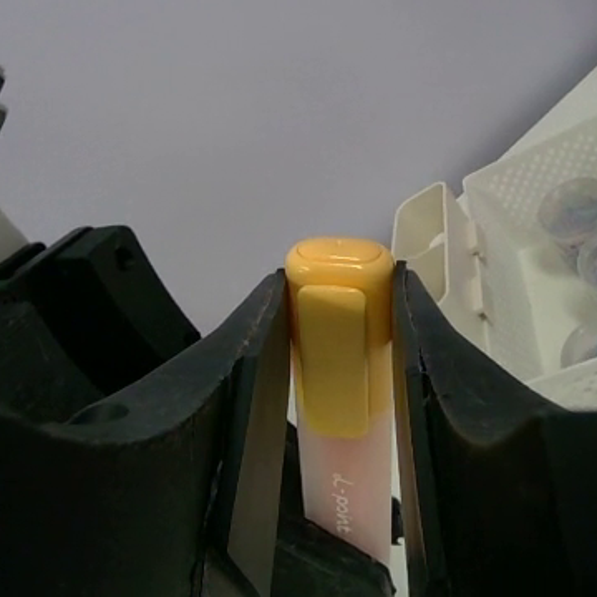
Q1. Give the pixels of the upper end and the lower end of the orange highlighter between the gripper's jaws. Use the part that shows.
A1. [340, 238] and [347, 567]

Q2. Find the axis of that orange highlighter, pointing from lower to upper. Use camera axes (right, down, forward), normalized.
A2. (-0.05, -0.79, -0.61)

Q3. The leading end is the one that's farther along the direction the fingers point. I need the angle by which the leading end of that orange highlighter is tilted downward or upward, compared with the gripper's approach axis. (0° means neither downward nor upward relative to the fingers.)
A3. 69 degrees up

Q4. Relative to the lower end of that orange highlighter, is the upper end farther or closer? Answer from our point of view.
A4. closer

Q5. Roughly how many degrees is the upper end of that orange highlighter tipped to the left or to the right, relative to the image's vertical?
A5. 1 degree left

